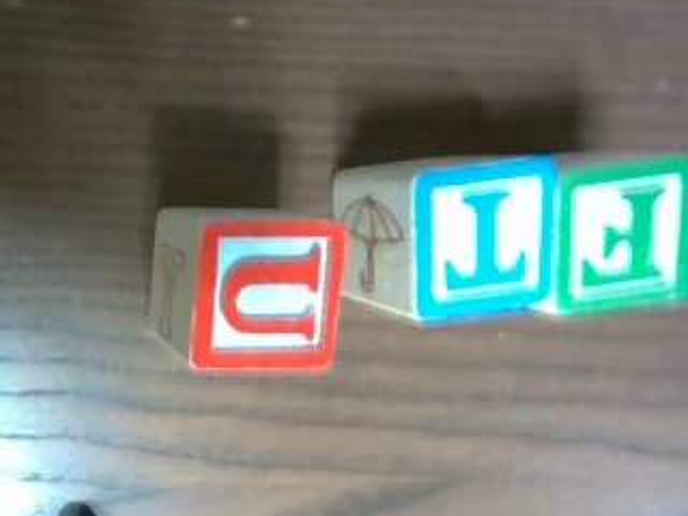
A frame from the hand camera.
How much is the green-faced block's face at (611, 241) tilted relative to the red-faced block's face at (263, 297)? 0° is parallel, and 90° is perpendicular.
3°
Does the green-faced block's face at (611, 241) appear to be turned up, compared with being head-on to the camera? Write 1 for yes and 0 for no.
0
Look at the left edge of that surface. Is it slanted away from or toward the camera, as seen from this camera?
Toward
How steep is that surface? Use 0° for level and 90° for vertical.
1°
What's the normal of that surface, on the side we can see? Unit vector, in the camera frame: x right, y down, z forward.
x=0.51, y=0.15, z=-0.85
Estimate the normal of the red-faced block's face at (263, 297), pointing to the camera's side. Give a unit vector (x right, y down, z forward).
x=0.47, y=0.18, z=-0.86
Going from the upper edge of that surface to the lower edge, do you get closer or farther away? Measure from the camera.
Farther away
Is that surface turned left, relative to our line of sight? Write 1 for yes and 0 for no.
0
